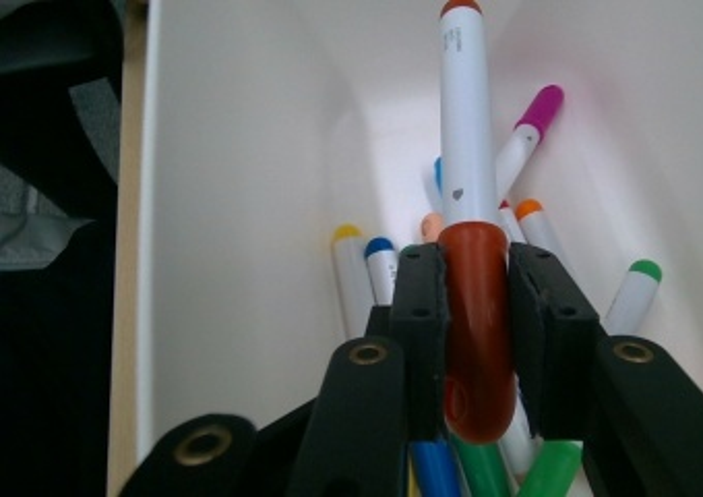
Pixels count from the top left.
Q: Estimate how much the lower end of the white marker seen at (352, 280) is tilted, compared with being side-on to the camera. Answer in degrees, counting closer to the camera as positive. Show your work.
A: Ends: lower (361, 336); upper (344, 224)
Axis, upper to lower (right, down, forward): (0.14, 0.90, -0.41)
Result: 20
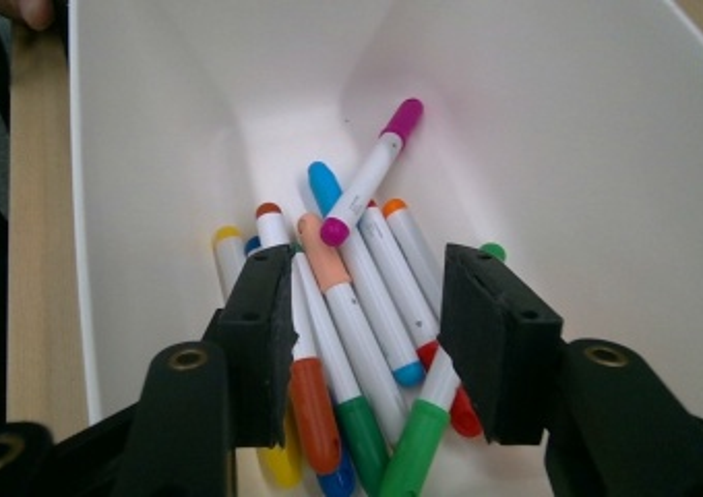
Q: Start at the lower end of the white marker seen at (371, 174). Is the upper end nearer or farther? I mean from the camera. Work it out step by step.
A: Ends: upper (417, 99); lower (327, 244)
Axis, lower to upper (right, down, forward): (0.41, -0.71, 0.58)
Result: farther
